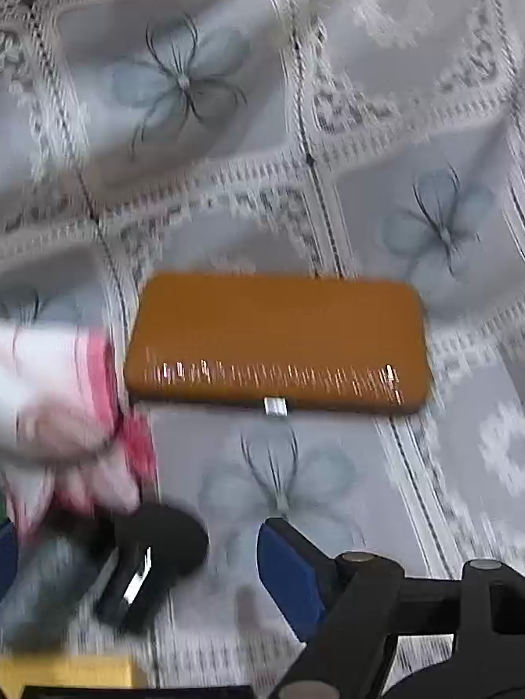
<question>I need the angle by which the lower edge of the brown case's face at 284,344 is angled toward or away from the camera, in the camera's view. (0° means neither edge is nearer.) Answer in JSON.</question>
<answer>{"direction": "toward", "degrees": 29}</answer>
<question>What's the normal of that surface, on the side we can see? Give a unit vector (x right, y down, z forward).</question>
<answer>x=-0.02, y=-0.49, z=-0.87</answer>
